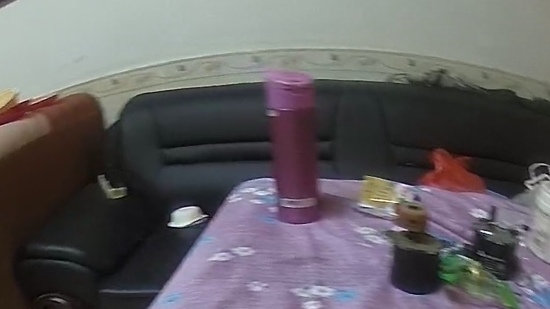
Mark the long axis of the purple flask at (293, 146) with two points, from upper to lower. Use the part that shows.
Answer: (286, 70) and (298, 223)
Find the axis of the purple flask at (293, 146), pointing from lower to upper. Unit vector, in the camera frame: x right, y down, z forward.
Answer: (-0.07, -0.97, -0.23)
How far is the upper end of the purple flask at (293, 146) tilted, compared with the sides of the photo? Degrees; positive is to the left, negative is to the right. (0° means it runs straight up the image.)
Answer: 5
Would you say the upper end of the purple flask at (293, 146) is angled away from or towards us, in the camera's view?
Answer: Towards
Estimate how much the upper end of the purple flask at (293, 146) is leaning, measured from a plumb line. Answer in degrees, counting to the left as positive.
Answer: 2
